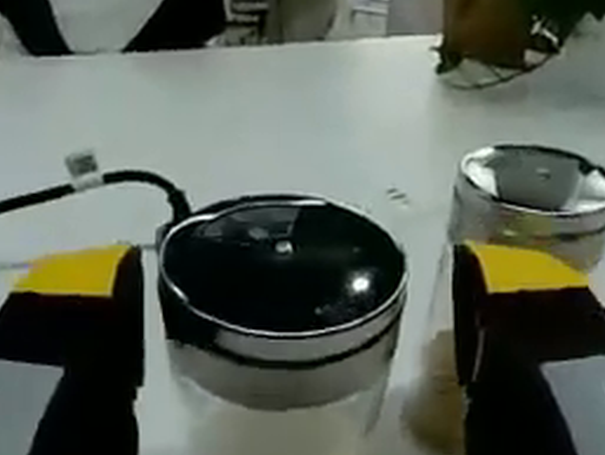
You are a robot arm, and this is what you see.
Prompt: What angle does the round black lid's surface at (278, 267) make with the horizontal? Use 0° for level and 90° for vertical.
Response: 2°.

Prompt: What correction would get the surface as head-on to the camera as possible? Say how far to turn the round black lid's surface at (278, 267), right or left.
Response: Turn it left by 1°.

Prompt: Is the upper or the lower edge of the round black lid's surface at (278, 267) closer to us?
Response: Lower.

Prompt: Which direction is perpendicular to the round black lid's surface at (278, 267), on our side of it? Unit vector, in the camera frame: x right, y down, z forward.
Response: x=0.03, y=-0.83, z=-0.55

